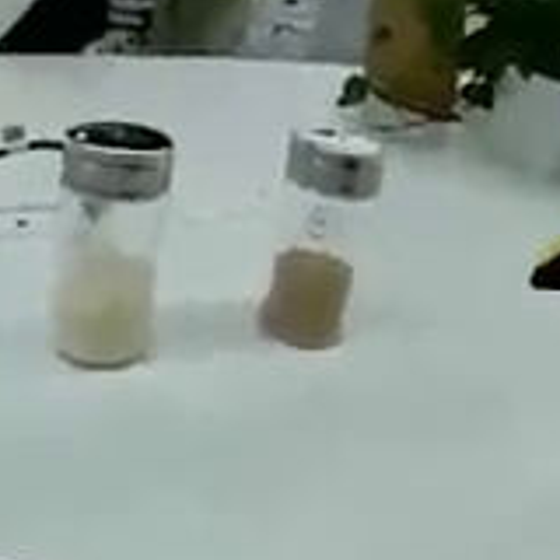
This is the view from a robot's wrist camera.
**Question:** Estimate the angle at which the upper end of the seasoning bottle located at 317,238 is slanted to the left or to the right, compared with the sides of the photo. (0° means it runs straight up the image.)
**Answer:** 10 degrees to the right.

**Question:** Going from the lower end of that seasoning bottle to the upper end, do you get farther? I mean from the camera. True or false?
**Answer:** False.

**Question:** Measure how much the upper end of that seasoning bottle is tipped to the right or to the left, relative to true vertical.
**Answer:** 2 degrees to the left.

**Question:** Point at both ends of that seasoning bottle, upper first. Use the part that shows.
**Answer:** 336,130 and 296,346

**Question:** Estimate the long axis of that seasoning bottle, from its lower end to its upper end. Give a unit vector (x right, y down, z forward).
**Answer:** x=0.15, y=-0.88, z=-0.45

